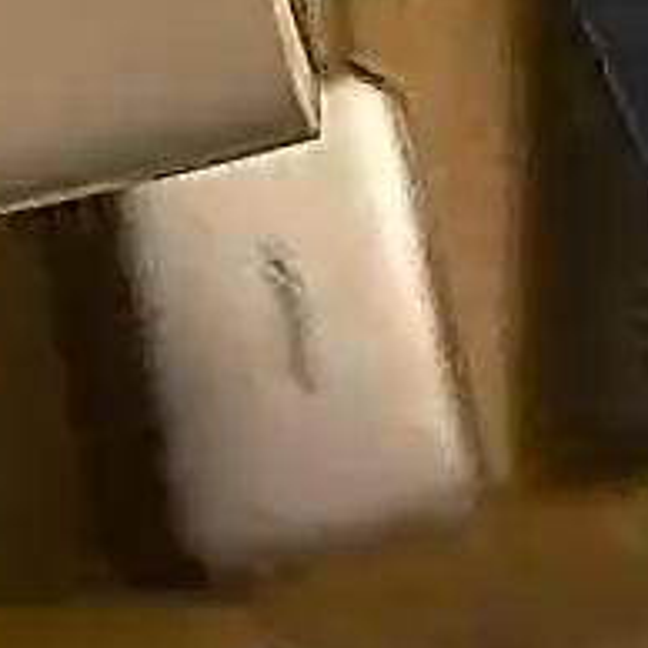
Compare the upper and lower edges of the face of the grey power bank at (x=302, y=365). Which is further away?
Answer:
The upper edge.
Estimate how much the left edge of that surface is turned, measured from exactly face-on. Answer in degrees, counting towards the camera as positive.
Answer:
14
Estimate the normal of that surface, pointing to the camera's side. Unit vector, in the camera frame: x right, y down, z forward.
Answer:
[0.24, -0.17, -0.96]
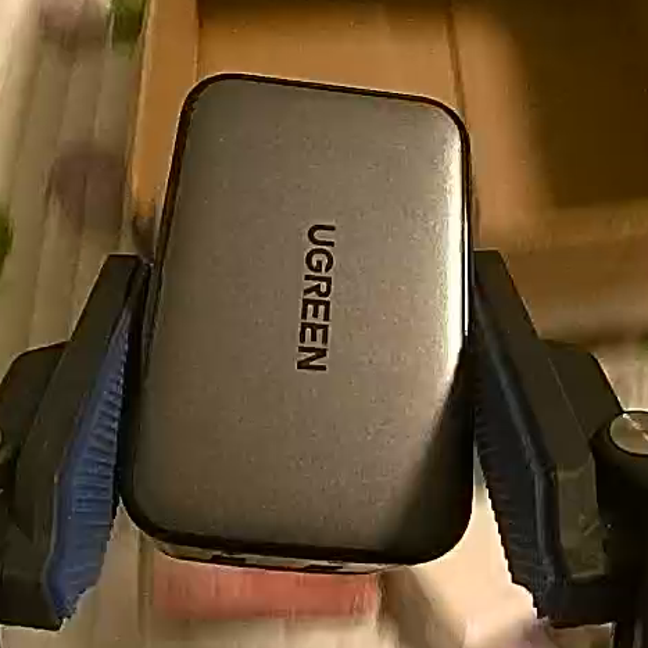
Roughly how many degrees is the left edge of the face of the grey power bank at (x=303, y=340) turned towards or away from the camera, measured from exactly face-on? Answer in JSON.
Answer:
{"direction": "towards", "degrees": 5}
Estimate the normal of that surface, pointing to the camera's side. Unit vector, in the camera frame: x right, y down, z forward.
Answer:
[0.11, -0.31, -0.95]
